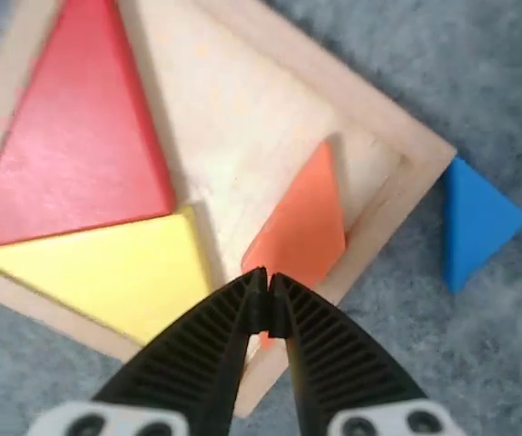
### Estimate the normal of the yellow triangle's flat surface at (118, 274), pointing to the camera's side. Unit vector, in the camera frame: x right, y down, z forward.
(-0.05, 0.32, -0.95)

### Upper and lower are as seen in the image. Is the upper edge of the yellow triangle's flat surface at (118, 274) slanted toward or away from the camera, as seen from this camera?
Toward the camera

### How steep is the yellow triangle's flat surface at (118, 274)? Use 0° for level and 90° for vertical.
1°

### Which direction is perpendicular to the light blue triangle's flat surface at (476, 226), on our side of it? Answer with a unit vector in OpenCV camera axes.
(-0.05, 0.32, -0.95)

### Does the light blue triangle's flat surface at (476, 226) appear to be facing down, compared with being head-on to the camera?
Yep

